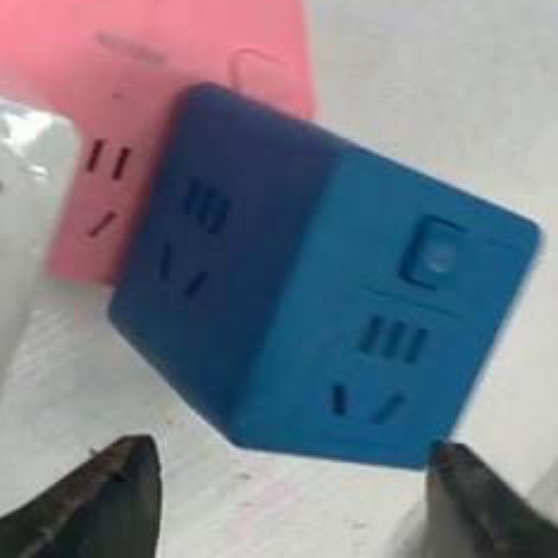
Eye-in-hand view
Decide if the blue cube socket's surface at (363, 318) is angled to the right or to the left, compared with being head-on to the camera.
To the right

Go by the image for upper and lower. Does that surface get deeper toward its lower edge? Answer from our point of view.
Yes

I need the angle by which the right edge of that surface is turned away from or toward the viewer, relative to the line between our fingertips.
Away from the viewer by 33 degrees

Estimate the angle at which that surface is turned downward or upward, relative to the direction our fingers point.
Upward by 22 degrees

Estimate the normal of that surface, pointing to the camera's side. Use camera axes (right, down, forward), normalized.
(0.51, 0.34, -0.79)

